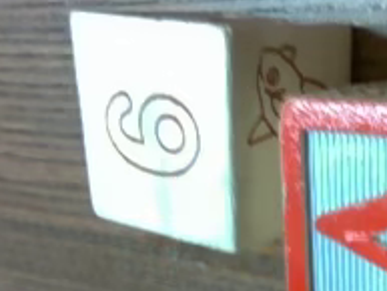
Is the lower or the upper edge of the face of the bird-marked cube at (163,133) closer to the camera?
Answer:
Upper.
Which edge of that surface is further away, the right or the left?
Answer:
Left.
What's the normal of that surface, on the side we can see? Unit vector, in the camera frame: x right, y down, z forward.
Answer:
[-0.68, 0.18, -0.71]
